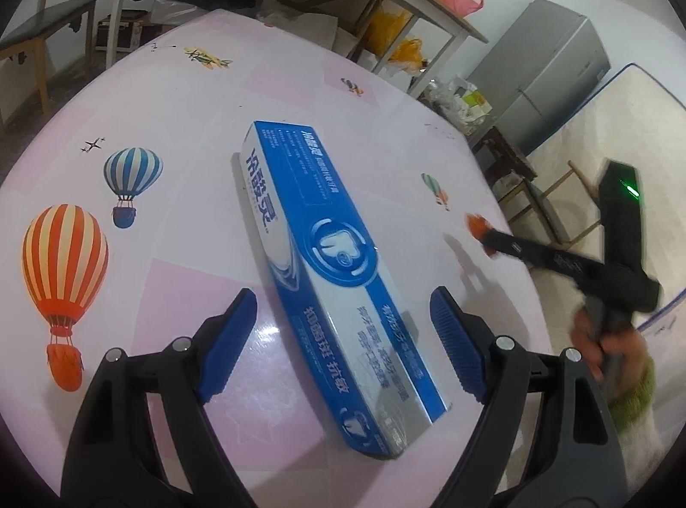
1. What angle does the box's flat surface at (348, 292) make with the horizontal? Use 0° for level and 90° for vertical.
4 degrees
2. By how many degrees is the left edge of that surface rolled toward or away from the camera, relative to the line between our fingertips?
24 degrees toward the camera
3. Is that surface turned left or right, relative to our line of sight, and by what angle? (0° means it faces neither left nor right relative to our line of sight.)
28 degrees right
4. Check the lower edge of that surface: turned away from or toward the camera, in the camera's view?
toward the camera
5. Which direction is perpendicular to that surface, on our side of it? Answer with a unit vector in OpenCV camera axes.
x=0.42, y=-0.48, z=-0.77
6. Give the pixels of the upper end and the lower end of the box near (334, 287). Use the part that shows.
(270, 116) and (407, 451)
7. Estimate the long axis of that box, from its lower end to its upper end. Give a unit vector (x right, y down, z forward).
x=-0.37, y=-0.87, z=0.33
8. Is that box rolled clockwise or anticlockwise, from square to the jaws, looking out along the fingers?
anticlockwise
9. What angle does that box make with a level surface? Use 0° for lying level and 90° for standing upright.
0 degrees
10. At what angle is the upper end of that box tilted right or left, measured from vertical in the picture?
22 degrees left
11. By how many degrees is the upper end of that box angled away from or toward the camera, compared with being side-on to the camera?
22 degrees away from the camera
